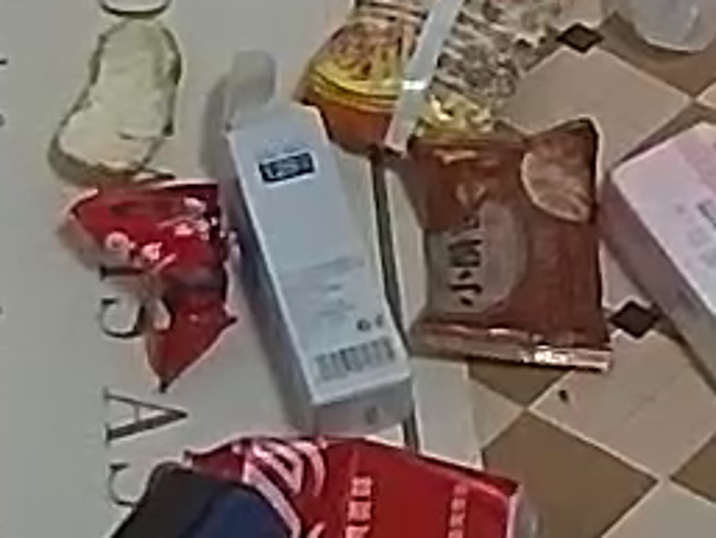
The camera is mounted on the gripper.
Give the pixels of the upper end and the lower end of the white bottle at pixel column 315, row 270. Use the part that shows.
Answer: column 262, row 93 and column 374, row 445
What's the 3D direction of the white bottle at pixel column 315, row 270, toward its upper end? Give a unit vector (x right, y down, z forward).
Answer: x=-0.29, y=-0.87, z=0.41
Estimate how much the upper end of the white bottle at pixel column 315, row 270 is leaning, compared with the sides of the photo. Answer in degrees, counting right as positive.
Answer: -18
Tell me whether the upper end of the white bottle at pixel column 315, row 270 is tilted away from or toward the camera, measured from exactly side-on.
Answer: Away.
